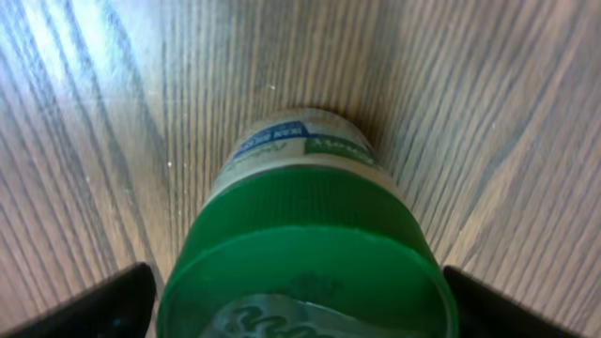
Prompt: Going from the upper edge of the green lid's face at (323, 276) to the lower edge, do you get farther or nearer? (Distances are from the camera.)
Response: Farther.

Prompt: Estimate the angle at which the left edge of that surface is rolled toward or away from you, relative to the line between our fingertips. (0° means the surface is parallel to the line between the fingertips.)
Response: 2 degrees toward.

